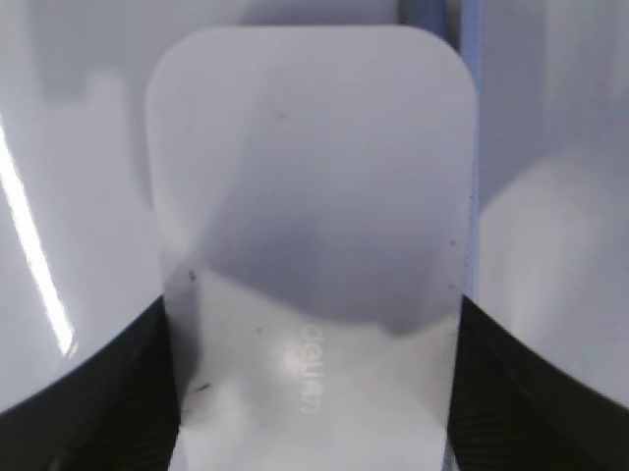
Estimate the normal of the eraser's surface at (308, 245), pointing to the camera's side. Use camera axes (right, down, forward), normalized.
(0.02, 0.32, -0.95)
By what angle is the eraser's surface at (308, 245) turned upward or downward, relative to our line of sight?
Downward by 20°
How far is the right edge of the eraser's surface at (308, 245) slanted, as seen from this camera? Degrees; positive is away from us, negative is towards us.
1
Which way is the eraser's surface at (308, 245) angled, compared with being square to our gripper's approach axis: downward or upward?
Upward
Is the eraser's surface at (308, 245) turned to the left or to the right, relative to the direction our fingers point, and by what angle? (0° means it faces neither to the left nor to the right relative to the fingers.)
0°
